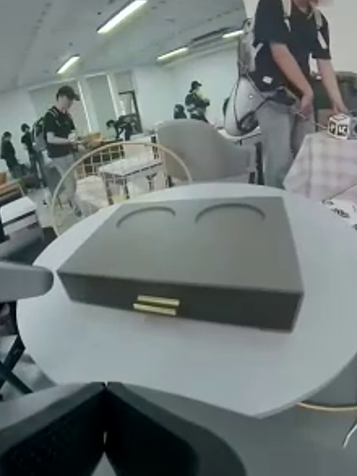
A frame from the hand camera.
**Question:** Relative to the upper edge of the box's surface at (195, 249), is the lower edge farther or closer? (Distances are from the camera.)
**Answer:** Closer.

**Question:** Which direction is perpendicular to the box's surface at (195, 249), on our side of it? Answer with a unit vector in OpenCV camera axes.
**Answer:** (-0.11, -0.86, -0.49)

